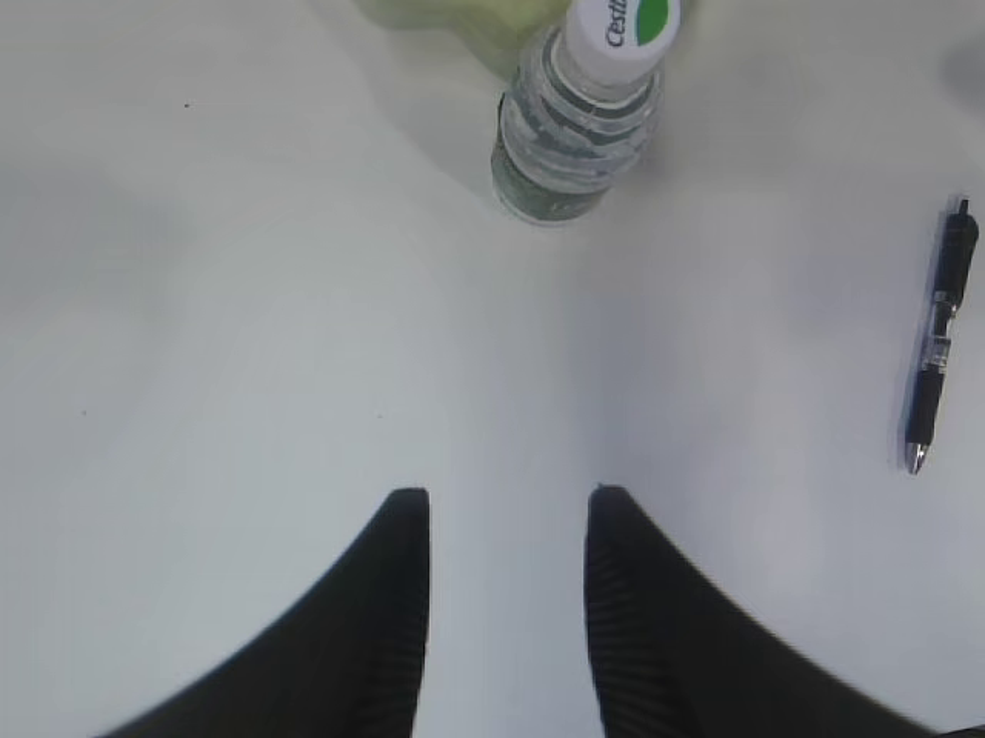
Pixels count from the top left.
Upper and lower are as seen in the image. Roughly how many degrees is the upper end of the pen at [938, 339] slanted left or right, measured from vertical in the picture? right by 12 deg
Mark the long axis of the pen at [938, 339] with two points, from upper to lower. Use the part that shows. [966, 200] and [911, 473]
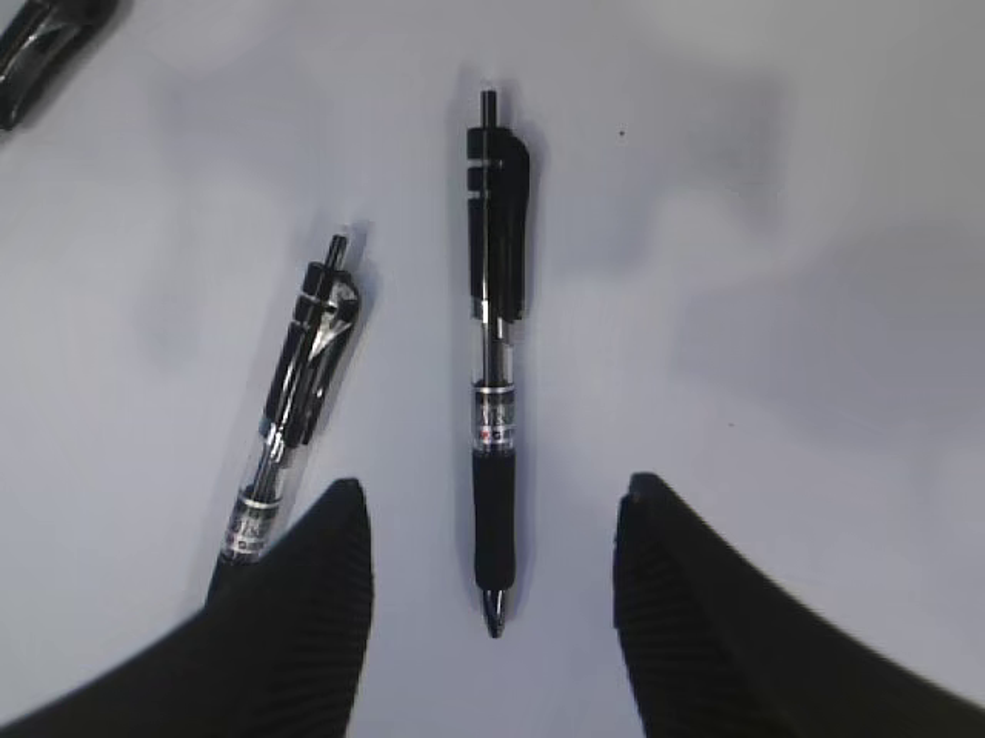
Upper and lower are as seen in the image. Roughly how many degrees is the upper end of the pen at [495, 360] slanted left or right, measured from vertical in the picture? right by 1 deg
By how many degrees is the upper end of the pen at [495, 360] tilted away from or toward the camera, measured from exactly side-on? toward by 12 deg
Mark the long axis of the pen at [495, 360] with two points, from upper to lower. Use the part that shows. [498, 90] and [491, 637]
